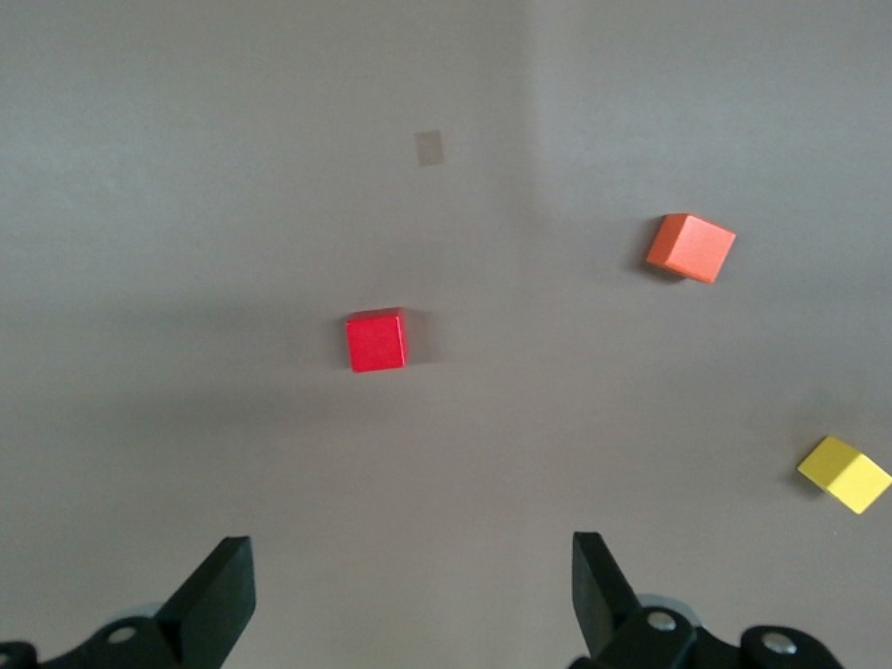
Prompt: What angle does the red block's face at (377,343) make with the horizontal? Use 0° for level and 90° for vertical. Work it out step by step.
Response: Normal (right, down, forward): [-0.03, 0.20, -0.98]
Up: [0.03, 0.21, -0.98]
Result: 3 degrees

